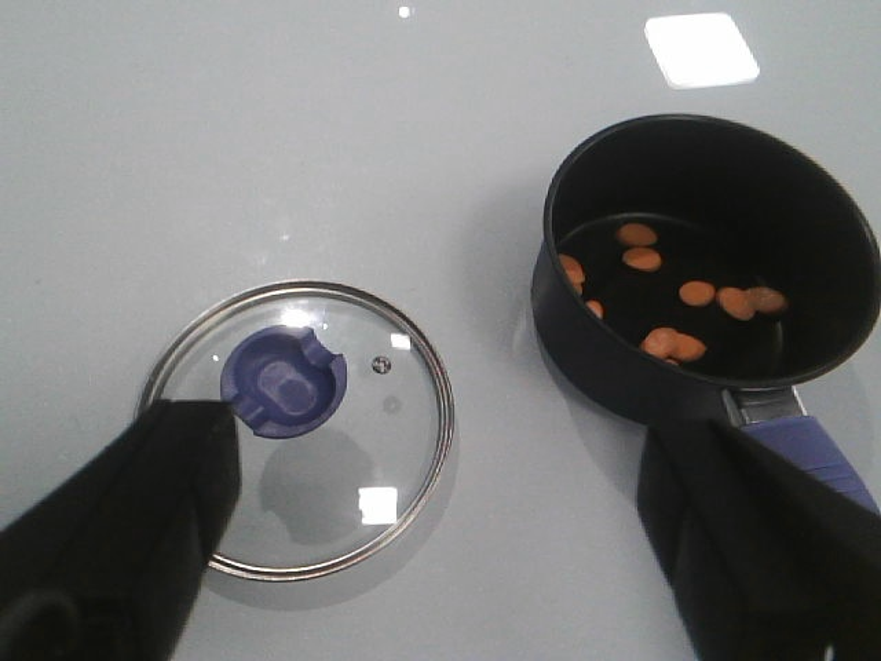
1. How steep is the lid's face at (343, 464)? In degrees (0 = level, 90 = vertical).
1°.
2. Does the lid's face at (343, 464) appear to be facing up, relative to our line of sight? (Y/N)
Y
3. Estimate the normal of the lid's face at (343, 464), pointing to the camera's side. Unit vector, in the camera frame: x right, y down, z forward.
x=0.04, y=-0.45, z=-0.89
